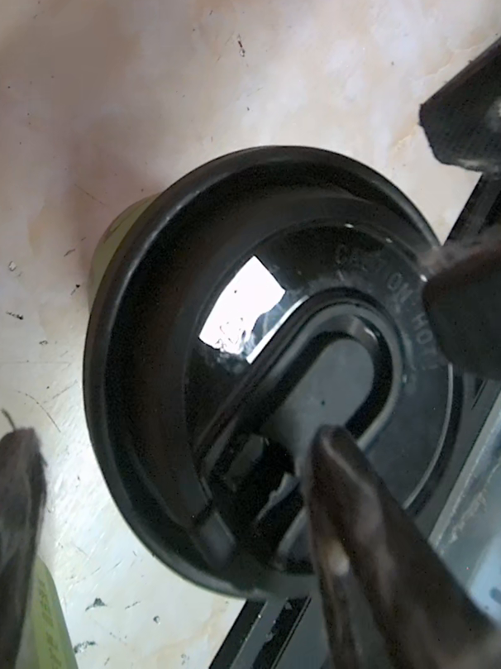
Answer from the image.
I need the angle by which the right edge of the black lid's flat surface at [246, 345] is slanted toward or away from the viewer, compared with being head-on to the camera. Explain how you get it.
Normal (right, down, forward): (0.38, 0.19, -0.90)
Result: 23° away from the viewer

